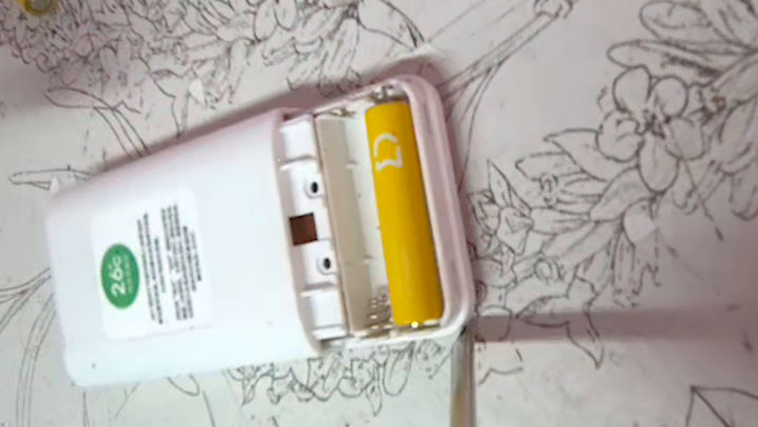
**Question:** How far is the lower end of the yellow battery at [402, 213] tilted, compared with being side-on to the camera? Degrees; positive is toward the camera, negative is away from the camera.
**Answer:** 6

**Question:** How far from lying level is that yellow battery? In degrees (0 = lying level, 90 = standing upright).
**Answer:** 3°

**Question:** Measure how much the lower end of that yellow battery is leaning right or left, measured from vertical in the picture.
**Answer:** 9° right

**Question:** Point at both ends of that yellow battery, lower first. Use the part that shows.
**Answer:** [420, 325] and [385, 102]

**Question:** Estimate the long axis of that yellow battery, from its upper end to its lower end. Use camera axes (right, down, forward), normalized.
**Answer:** [0.16, 0.98, -0.11]

